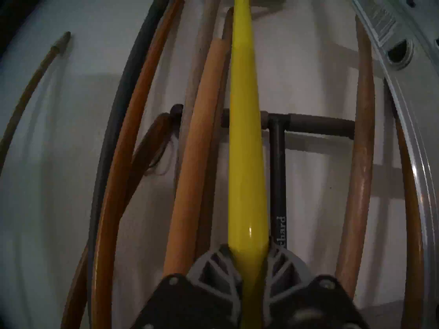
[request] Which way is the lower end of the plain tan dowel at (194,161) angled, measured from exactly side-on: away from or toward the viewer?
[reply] Toward
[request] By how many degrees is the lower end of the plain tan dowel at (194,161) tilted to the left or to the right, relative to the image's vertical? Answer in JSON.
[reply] {"direction": "left", "degrees": 11}
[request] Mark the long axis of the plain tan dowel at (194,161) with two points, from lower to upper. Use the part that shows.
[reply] (175,277) and (221,39)
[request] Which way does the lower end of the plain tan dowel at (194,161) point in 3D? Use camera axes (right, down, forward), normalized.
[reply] (-0.13, 0.90, -0.42)
